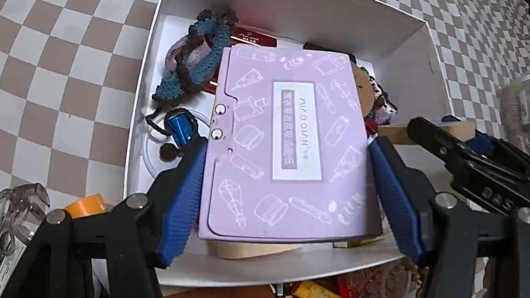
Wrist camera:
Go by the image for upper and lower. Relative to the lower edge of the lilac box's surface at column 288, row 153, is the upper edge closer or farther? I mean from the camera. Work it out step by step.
Normal (right, down, forward): (0.04, -0.45, -0.89)
Result: Farther.
